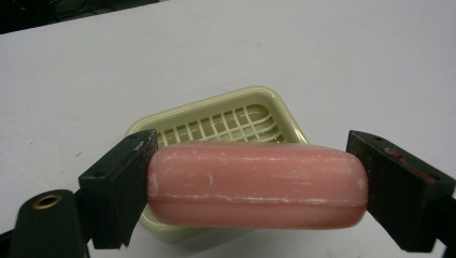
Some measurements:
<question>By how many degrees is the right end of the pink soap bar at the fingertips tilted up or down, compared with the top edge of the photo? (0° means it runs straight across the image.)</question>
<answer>Down by 2 deg</answer>
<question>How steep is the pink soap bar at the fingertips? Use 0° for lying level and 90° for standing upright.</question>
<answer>1 deg</answer>
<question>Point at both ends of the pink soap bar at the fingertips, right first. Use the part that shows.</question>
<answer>(368,193) and (147,184)</answer>
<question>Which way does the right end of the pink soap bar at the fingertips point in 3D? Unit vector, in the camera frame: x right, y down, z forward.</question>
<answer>x=1.00, y=0.03, z=-0.03</answer>
